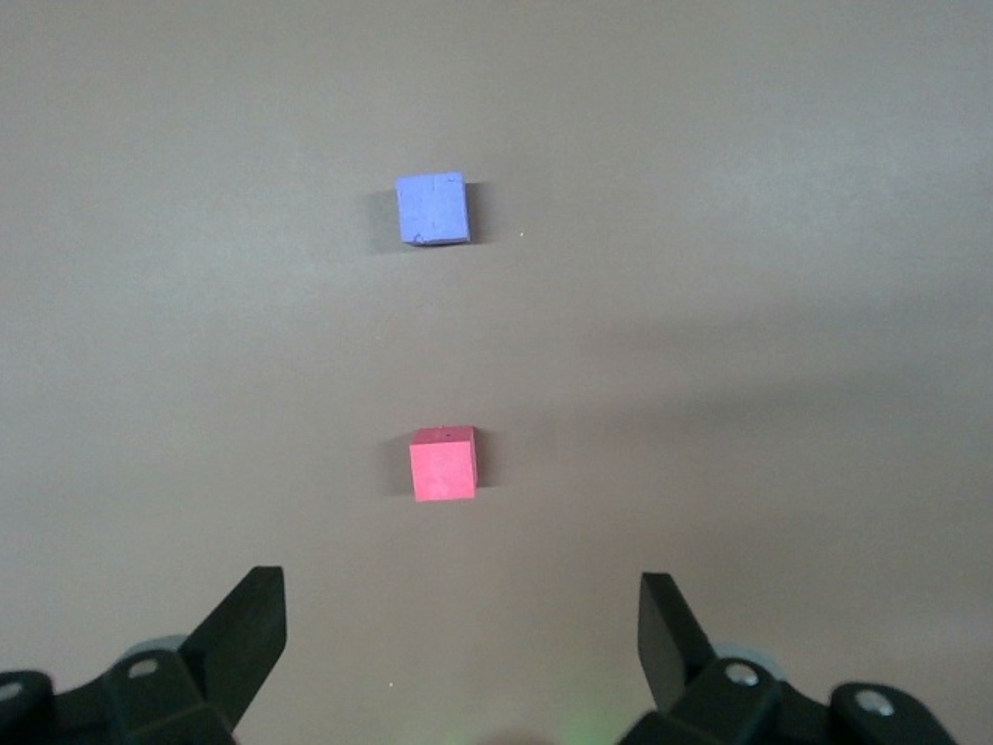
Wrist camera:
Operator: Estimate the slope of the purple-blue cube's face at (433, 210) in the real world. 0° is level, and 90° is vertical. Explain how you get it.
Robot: Normal (right, down, forward): [0.05, 0.11, -0.99]
Up: [0.00, 0.16, -0.99]
Result: 4°
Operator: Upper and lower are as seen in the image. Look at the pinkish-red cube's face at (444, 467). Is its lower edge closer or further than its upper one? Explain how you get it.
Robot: Normal (right, down, forward): [-0.01, 0.19, -0.98]
Result: Further
